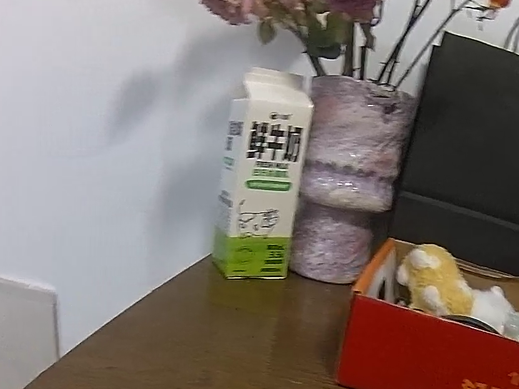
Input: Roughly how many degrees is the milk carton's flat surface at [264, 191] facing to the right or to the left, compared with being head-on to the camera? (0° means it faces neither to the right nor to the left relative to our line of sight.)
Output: 18° right
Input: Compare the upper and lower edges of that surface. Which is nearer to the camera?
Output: Upper
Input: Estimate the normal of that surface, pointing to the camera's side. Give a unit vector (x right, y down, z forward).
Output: x=0.30, y=0.17, z=-0.94
